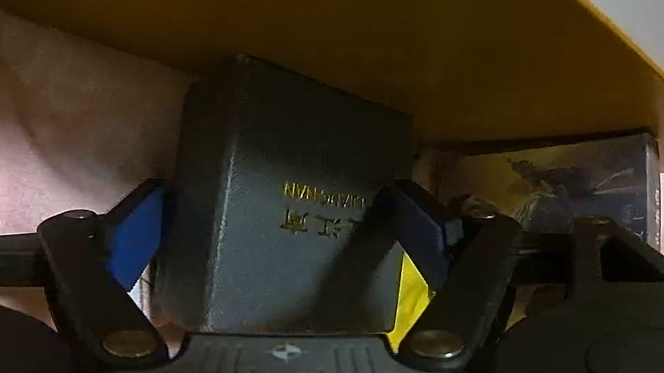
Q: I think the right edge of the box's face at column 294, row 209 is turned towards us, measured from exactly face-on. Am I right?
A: No
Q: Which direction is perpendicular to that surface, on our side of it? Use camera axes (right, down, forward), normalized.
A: [0.60, 0.04, -0.80]
